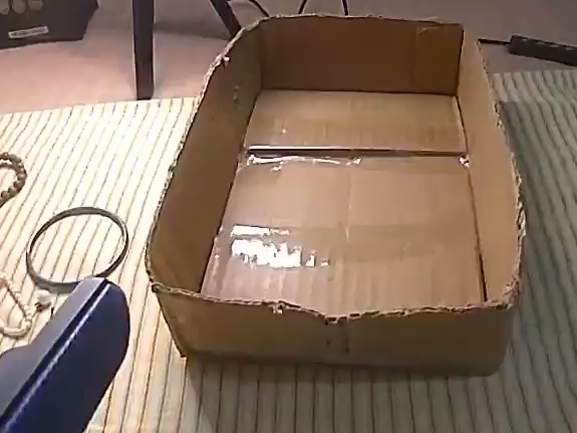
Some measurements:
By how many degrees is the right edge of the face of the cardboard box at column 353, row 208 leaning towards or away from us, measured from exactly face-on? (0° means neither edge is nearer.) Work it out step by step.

Normal (right, down, forward): (-0.08, -0.71, -0.70)
Result: Towards us by 1 degree.

